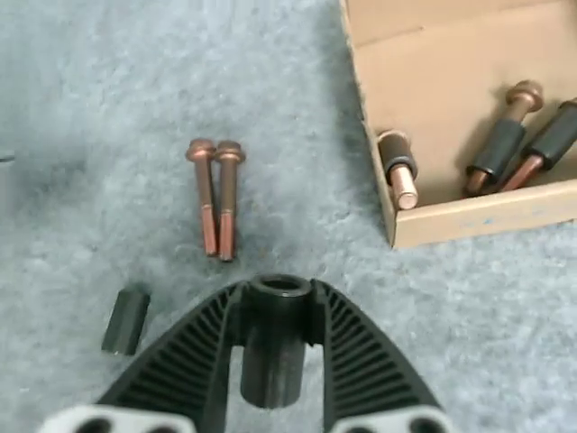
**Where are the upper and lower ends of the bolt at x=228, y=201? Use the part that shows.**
x=230, y=141 and x=226, y=261

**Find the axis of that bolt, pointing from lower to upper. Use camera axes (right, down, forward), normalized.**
[-0.02, -0.93, 0.37]

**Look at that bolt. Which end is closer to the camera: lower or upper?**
Lower

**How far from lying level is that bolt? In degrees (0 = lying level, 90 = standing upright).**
1 degree

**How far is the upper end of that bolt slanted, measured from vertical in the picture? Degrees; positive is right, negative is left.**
2

